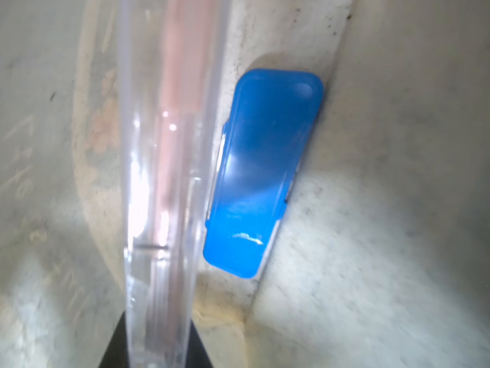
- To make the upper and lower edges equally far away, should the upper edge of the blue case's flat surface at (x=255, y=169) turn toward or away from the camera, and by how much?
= Turn it 17° away from the camera
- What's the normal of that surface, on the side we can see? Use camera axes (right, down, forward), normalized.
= [0.00, 0.35, -0.94]
